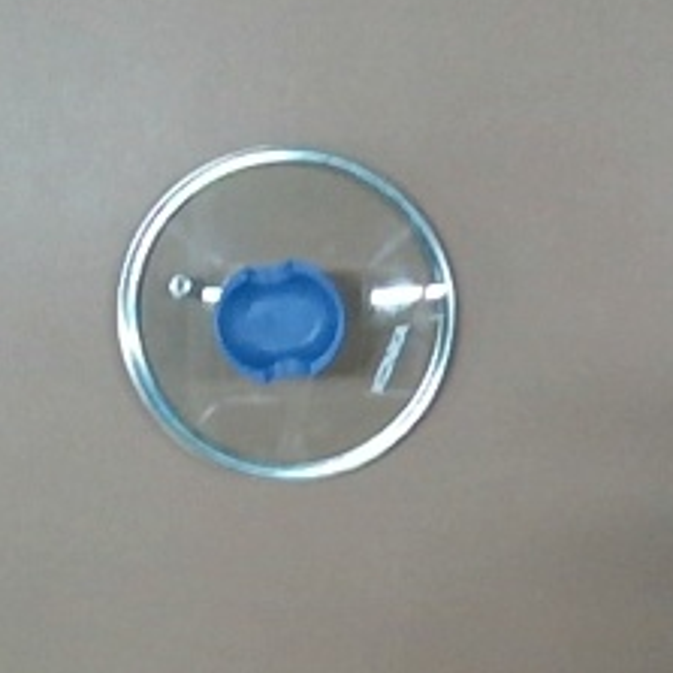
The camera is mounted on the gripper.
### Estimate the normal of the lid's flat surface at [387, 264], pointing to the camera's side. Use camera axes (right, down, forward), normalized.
x=-0.06, y=0.07, z=-1.00

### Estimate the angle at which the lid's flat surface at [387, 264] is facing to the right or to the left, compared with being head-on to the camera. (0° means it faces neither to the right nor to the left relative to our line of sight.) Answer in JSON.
{"direction": "left", "degrees": 1}

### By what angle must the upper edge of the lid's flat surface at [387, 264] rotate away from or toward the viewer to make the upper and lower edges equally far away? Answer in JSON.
{"turn": "none", "degrees": 0}

